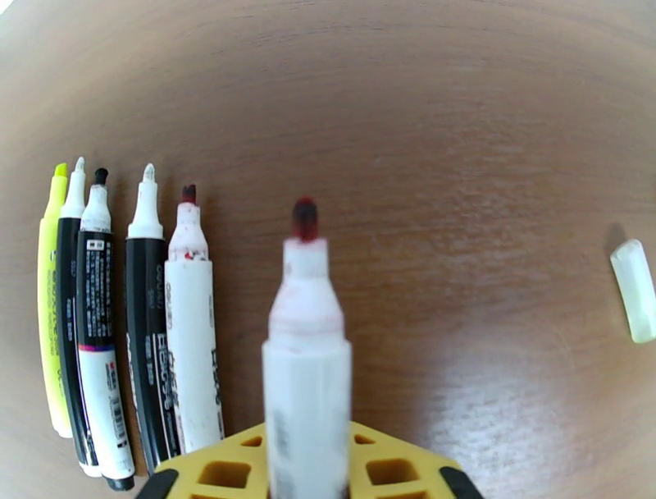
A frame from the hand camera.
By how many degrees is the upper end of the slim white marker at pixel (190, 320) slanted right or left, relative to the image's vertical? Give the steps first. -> Ends: upper (188, 185); lower (205, 452)
Result: 4° left
